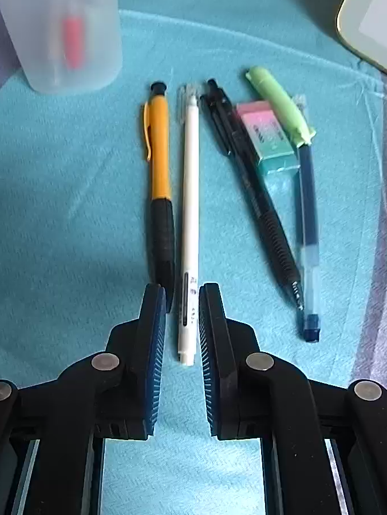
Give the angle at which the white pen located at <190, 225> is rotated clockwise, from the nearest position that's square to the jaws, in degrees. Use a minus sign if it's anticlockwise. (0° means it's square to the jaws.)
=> 2
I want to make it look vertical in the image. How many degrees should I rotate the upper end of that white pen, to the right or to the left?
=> turn it 1° left
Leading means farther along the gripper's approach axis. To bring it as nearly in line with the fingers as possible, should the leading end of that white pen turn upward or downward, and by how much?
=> turn it 47° down
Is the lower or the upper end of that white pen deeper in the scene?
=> upper
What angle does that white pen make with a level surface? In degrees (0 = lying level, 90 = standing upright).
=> 0°
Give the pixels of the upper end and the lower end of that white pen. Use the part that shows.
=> <192, 84> and <187, 366>
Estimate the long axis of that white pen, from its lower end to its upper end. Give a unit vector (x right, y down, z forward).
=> x=0.01, y=-0.95, z=0.32
